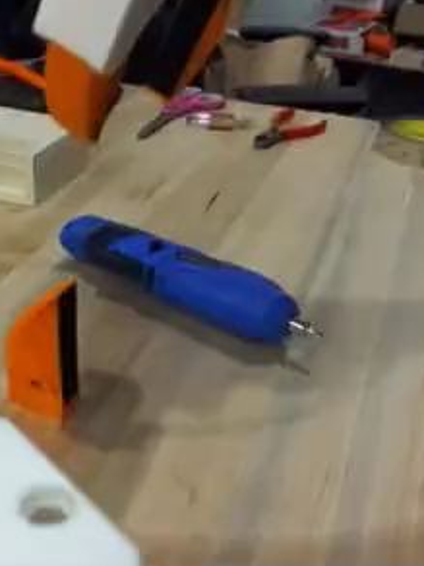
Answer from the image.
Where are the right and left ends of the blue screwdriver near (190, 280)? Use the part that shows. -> (319, 338) and (64, 224)
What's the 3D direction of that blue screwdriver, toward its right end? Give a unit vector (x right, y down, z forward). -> (0.80, 0.35, -0.49)
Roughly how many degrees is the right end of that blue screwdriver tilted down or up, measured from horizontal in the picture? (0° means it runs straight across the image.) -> Down by 24°
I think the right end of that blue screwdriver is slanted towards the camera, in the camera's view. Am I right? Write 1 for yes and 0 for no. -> 1
